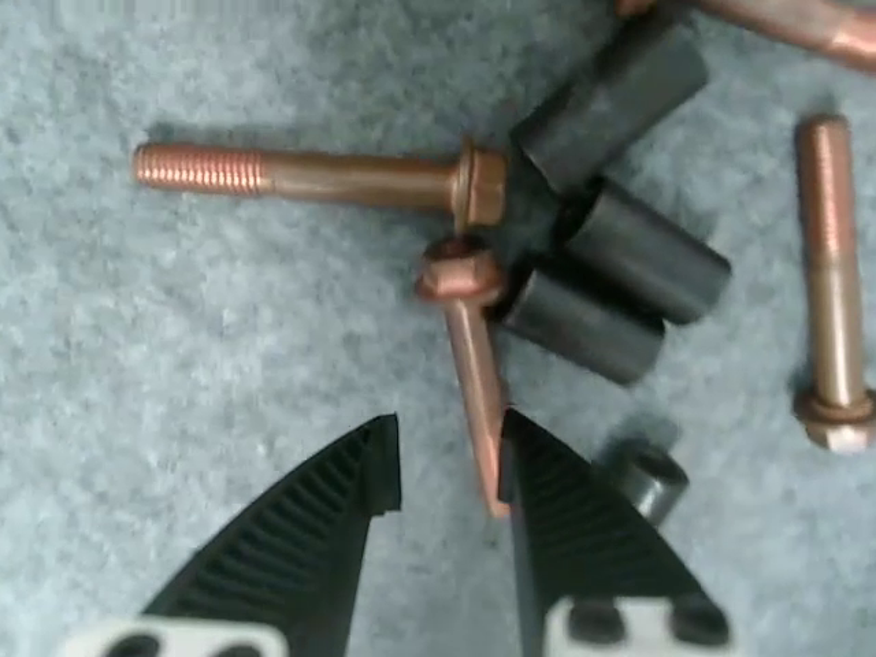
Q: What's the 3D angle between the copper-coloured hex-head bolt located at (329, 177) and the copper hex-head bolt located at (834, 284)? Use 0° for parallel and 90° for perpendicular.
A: 71 degrees.
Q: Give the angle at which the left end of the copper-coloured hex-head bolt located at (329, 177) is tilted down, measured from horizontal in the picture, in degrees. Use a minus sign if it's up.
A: -4
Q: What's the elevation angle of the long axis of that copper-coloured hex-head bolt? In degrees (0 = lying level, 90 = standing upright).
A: 6 degrees.
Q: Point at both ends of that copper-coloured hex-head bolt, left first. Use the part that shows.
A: (133, 162) and (505, 190)
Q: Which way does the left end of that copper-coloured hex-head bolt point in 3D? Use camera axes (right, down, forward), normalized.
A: (-0.99, -0.09, 0.06)
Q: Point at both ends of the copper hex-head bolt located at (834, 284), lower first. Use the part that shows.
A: (843, 451) and (823, 114)
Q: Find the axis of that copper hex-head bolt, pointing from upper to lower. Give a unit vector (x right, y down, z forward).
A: (0.26, 0.91, 0.32)
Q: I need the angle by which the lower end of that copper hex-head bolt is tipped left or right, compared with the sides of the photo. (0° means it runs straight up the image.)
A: 4 degrees right.
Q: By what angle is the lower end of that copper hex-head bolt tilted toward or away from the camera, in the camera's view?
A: 22 degrees away.
